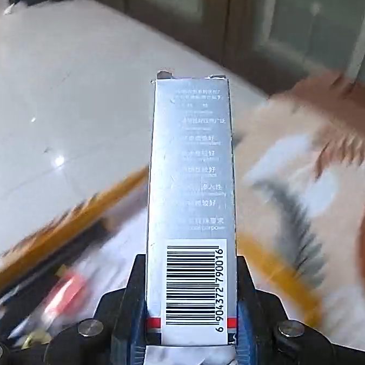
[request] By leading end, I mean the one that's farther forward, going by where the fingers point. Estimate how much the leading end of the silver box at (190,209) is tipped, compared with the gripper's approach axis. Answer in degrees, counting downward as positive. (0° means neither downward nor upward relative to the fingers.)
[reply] -53
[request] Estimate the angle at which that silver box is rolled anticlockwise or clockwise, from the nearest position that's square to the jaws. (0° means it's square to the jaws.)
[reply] Anticlockwise by 1 degree
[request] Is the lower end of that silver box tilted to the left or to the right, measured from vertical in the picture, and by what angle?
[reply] Right by 1 degree
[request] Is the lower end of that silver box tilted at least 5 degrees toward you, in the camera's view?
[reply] Yep
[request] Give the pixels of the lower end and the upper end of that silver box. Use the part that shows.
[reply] (191,346) and (189,72)
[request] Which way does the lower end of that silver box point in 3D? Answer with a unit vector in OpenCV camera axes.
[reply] (0.00, 0.92, -0.39)
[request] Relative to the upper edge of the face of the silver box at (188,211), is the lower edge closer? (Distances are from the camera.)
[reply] Yep
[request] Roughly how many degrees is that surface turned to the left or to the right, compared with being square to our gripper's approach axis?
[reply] Right by 3 degrees
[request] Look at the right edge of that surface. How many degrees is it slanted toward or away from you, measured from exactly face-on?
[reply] Away by 2 degrees
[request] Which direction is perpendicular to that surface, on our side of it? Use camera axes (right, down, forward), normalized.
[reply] (0.02, -0.39, -0.92)
